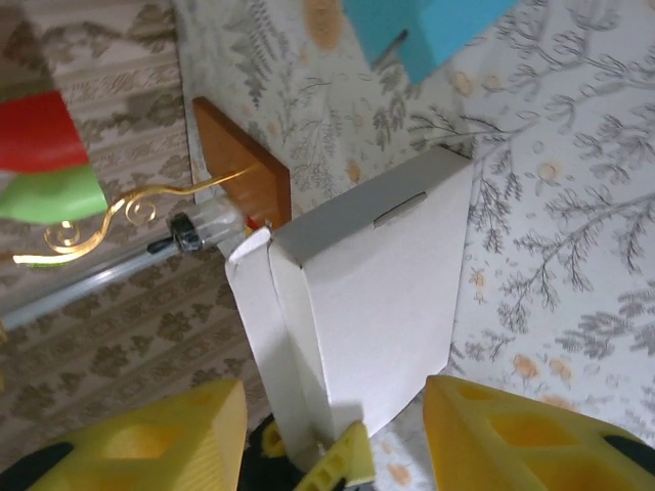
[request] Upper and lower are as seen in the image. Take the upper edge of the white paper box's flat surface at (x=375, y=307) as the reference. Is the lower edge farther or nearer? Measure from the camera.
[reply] Farther
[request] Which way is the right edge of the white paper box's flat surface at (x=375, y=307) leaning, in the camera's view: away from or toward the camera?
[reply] Away from the camera
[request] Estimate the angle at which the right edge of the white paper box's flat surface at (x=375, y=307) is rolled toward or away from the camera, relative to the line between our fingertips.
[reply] 40° away from the camera
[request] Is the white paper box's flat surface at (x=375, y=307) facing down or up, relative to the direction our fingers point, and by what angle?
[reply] 8° down
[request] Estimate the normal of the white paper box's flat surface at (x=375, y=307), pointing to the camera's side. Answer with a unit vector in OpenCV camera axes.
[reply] x=0.65, y=0.40, z=-0.64
